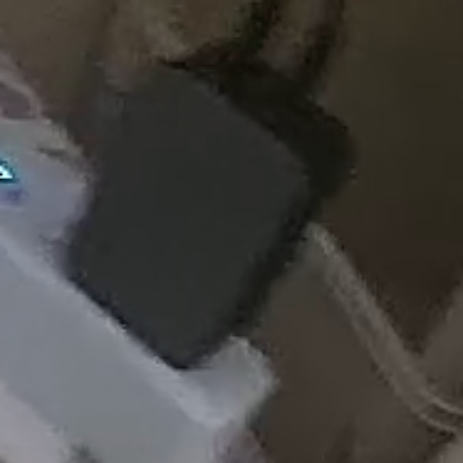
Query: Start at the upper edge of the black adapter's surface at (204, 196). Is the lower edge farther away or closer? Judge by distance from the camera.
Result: Farther away.
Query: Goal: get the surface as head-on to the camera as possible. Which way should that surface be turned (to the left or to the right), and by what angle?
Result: Turn it to the right by 20 degrees.
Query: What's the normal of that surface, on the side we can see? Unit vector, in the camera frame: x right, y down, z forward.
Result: [-0.32, 0.29, -0.90]
